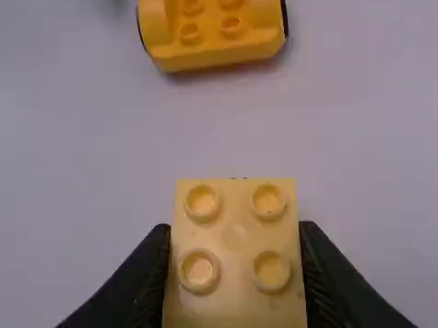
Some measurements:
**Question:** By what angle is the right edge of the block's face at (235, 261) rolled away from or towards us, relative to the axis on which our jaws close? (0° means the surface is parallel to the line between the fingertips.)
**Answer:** 1° towards

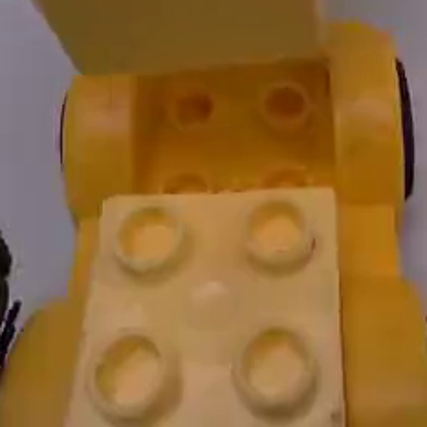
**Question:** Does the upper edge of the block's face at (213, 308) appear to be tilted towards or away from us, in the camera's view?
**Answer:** away

